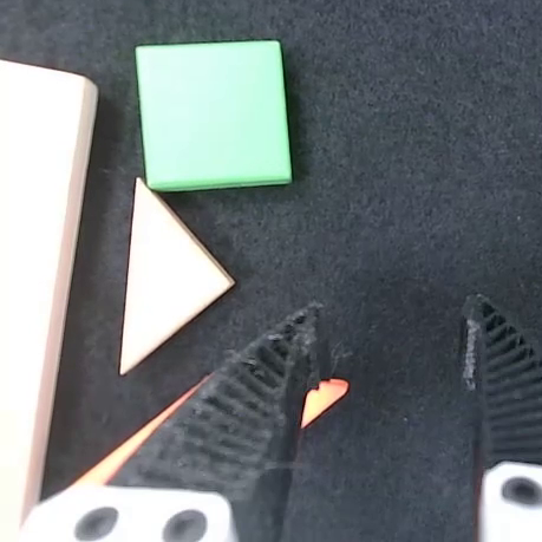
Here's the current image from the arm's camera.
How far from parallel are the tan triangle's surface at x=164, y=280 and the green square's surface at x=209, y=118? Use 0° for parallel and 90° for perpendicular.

2 degrees

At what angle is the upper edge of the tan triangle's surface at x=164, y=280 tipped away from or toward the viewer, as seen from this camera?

toward by 3 degrees

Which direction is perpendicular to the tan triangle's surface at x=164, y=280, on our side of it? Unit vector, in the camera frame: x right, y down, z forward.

(-0.05, 0.03, -1.00)

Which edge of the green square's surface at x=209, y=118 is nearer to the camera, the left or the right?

right

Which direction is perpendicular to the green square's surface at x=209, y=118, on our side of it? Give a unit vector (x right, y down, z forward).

(-0.08, 0.03, -1.00)

